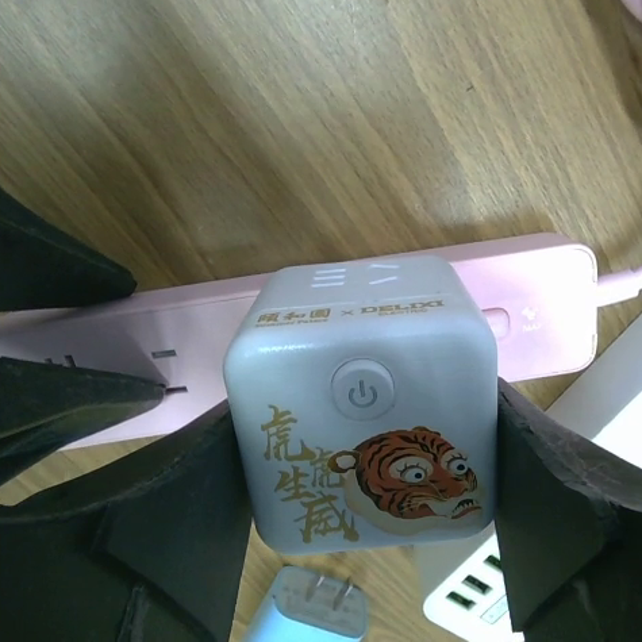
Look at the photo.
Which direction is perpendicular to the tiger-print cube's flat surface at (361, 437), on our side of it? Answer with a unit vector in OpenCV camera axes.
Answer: (-0.08, 0.31, -0.95)
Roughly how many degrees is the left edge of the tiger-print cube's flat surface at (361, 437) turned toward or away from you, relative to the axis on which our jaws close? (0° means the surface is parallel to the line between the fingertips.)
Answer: 3° toward me
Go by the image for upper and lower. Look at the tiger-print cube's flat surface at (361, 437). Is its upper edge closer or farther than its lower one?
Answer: Closer
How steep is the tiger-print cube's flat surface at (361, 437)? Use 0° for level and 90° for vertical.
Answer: 4°
